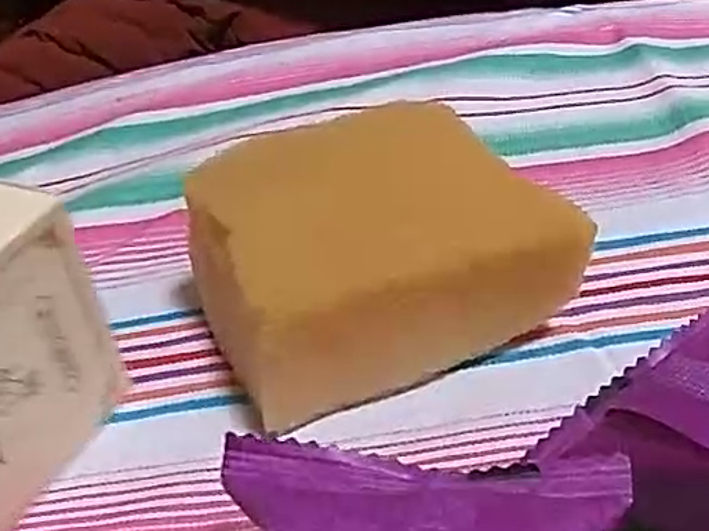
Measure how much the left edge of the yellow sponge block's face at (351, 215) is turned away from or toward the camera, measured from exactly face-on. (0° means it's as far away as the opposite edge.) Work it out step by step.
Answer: Normal (right, down, forward): [-0.05, -0.72, -0.69]
Result: 5 degrees away
